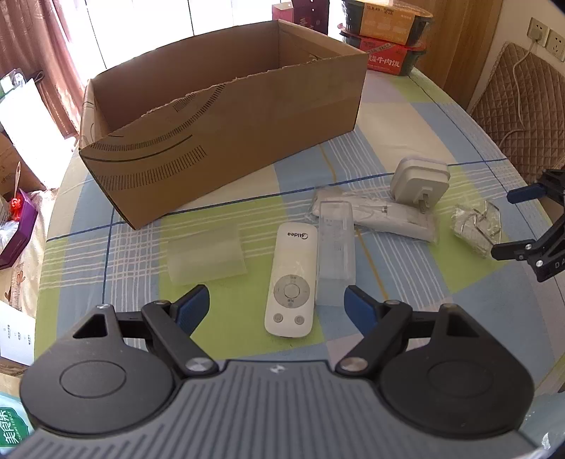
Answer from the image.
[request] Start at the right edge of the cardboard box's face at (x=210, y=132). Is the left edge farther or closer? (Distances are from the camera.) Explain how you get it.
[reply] Normal (right, down, forward): (0.54, 0.73, -0.43)
Result: closer
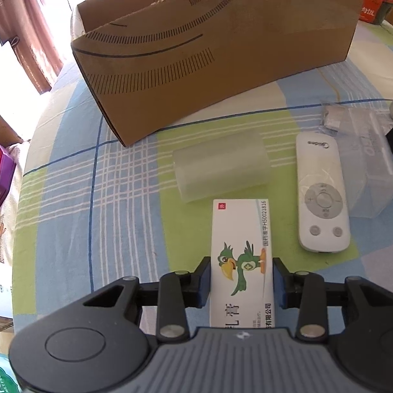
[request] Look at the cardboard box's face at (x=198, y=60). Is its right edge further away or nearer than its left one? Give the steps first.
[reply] Normal (right, down, forward): (0.48, 0.75, -0.46)
Result: further away
